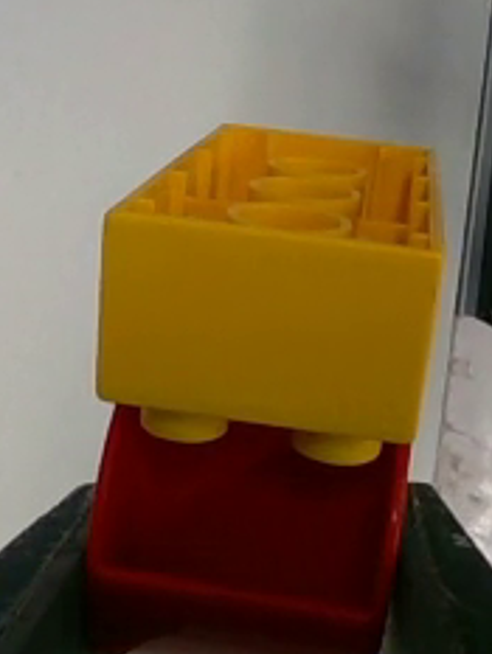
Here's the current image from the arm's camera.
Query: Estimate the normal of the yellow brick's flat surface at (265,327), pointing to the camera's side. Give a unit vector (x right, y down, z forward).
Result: x=-0.16, y=0.29, z=-0.94
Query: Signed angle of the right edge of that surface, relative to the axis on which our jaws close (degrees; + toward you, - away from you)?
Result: 8
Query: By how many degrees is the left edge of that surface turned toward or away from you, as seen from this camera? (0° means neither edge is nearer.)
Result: 9° away
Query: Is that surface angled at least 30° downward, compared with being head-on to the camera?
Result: no
